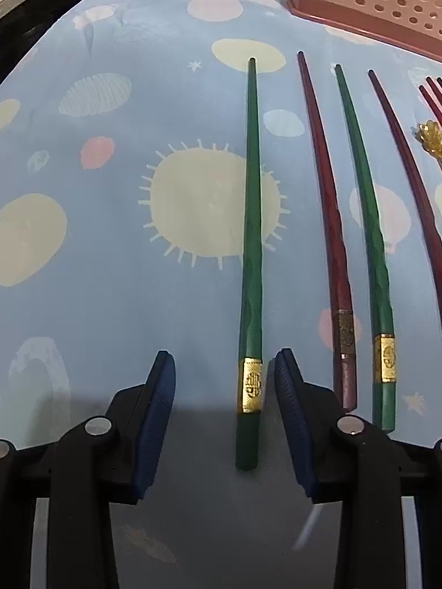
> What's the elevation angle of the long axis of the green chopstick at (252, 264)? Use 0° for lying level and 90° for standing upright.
1 deg.
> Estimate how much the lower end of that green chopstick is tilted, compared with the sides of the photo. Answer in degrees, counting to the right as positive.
-1
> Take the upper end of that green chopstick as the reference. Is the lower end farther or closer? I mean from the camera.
Closer.
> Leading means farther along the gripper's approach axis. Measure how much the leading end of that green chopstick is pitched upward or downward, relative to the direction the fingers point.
Up by 48 deg.
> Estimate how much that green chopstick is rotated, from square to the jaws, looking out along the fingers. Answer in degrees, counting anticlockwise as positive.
-4
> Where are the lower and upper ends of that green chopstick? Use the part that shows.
(246, 470) and (251, 58)
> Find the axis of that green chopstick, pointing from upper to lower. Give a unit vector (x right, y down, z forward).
(-0.05, 0.92, -0.38)
